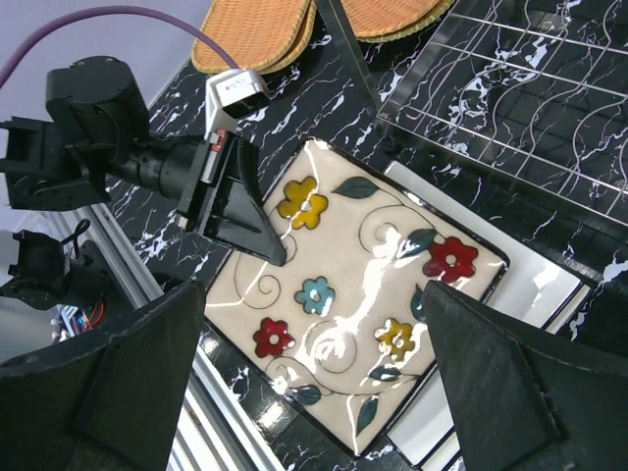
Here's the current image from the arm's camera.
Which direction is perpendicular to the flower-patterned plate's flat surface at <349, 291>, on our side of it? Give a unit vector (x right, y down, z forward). (-0.27, -0.07, -0.96)
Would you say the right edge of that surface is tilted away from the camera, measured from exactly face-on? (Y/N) N
